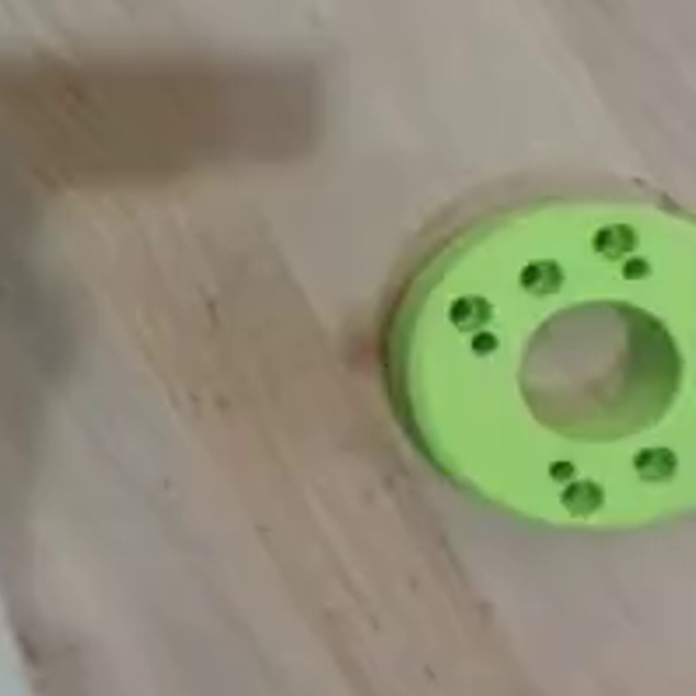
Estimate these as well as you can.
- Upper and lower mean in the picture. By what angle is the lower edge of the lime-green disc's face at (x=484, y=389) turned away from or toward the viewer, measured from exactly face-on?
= Away by 13 deg.
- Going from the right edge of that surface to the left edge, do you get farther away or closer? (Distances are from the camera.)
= Closer.
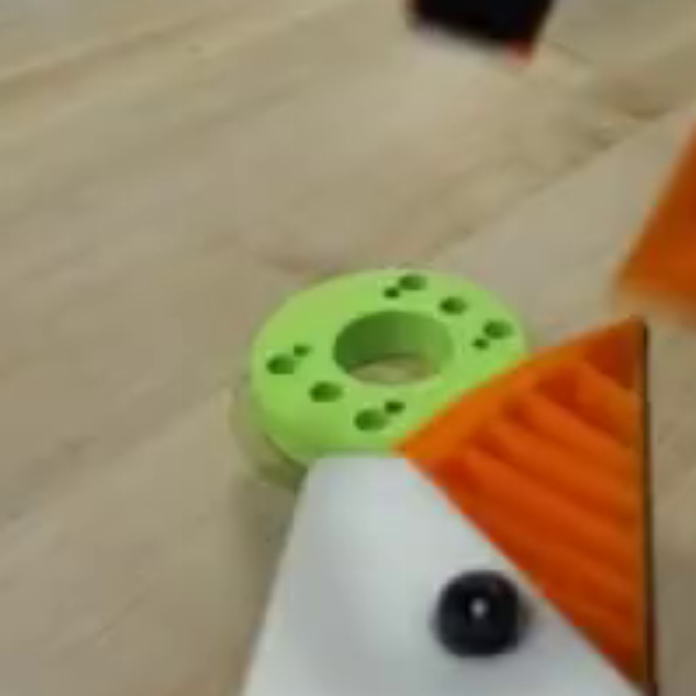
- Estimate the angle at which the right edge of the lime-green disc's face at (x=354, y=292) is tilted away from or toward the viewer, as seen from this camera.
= Toward by 6 deg.
